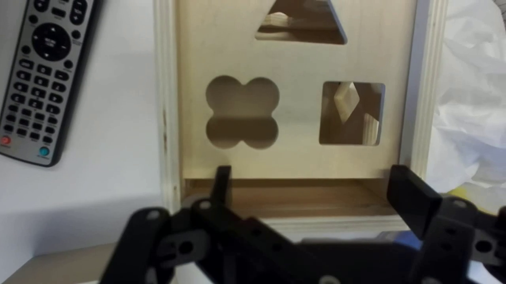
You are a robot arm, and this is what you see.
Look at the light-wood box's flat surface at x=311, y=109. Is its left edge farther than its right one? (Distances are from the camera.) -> Nope.
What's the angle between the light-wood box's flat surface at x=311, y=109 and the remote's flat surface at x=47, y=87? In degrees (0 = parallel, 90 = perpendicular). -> 1 deg.
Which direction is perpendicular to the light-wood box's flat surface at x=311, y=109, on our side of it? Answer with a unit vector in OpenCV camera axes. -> [0.10, 0.18, -0.98]
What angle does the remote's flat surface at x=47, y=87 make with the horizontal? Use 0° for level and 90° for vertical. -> 3 deg.
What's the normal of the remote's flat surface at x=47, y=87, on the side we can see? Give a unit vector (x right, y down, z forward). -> [0.09, 0.17, -0.98]
